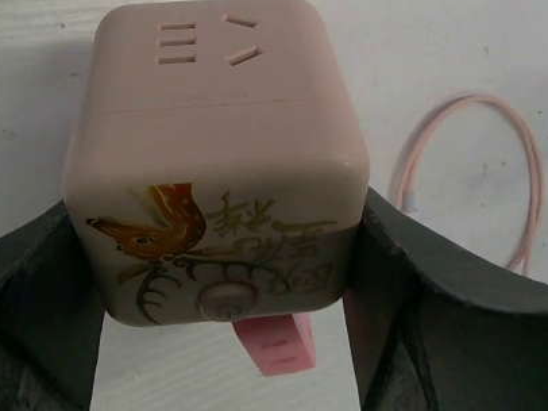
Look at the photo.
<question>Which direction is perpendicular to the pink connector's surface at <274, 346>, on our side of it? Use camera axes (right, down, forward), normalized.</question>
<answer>(0.10, 0.80, -0.59)</answer>
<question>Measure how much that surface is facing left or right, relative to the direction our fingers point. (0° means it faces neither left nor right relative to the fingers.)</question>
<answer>right by 4°</answer>
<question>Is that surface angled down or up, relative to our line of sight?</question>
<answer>down</answer>
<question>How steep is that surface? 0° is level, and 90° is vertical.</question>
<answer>42°</answer>
